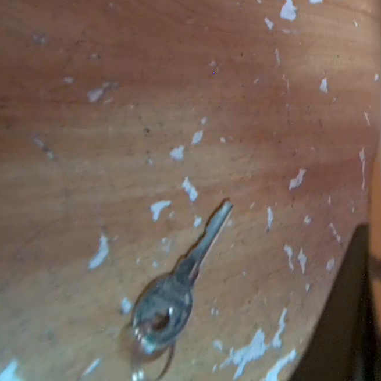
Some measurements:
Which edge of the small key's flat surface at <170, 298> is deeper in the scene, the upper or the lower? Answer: The lower edge
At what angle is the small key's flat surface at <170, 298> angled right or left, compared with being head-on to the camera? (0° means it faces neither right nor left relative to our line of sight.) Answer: 34° right
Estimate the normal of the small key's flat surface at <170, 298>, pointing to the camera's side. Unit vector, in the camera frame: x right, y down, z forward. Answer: (0.54, 0.14, -0.83)
